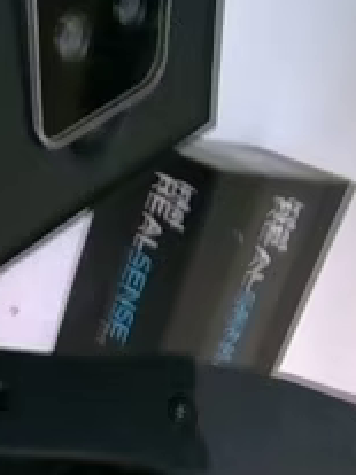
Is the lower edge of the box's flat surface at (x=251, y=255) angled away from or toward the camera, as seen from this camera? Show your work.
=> Normal (right, down, forward): x=0.77, y=0.35, z=-0.53
Result: Away from the camera
